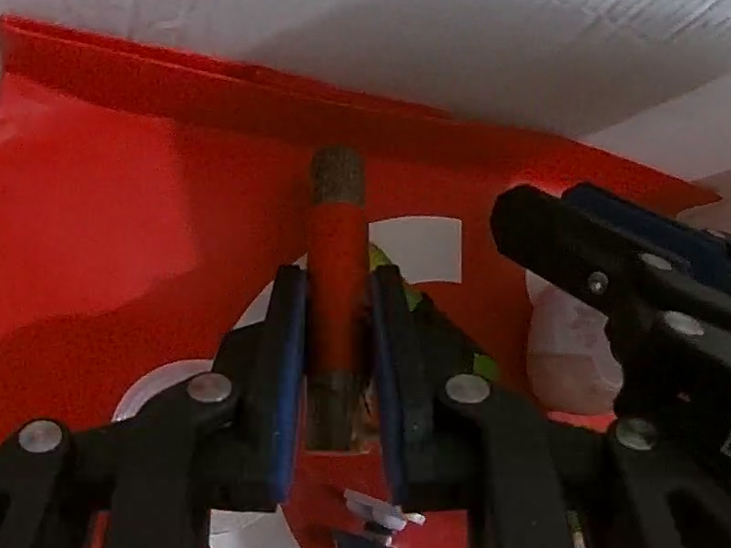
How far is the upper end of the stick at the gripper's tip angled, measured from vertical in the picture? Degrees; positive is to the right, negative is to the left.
1
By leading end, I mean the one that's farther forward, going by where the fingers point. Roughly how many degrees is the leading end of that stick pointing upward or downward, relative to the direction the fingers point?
42° upward
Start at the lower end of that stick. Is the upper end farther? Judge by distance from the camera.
yes
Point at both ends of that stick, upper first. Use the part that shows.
column 339, row 146 and column 334, row 452
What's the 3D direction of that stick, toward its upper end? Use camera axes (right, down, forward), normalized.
[0.00, -0.95, 0.32]
